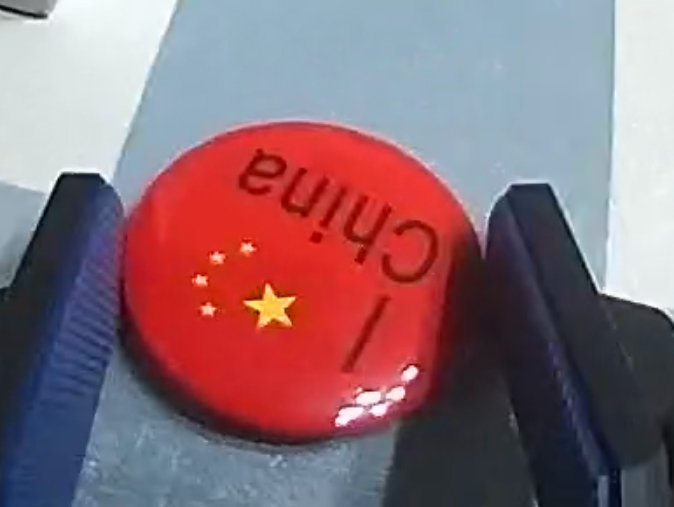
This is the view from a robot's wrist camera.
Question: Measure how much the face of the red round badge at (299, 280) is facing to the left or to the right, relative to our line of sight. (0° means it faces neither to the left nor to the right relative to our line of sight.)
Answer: 1° right

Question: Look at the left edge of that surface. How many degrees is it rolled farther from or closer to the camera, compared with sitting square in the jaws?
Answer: 2° closer

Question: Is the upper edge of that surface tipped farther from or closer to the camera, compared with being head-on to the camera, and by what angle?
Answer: 24° farther

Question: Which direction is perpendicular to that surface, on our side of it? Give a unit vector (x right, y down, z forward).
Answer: [0.05, -0.43, -0.90]

